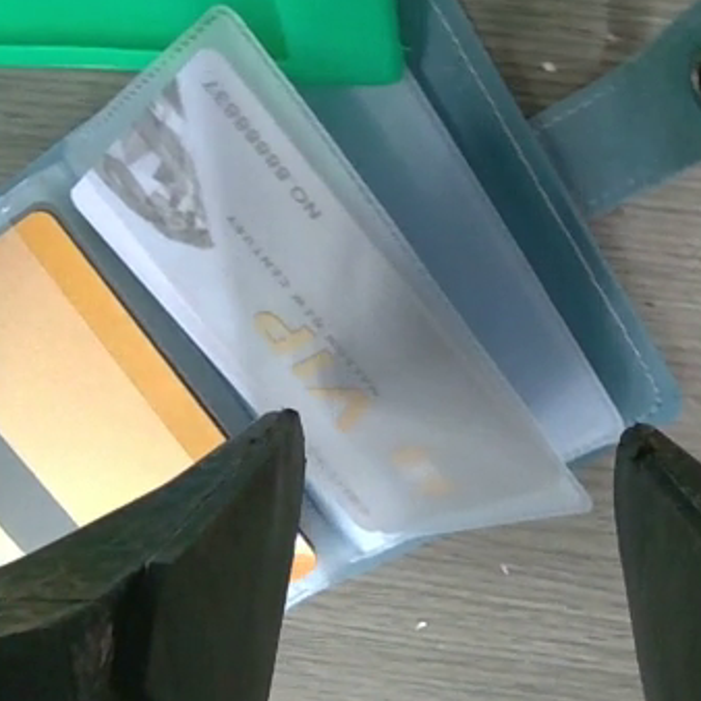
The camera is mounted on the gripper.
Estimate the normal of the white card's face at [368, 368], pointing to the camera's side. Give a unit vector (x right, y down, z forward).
x=-0.30, y=0.52, z=-0.80
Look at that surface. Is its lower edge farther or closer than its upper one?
farther
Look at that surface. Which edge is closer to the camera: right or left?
right
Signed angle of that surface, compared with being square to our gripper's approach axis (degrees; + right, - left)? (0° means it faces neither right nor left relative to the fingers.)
-12
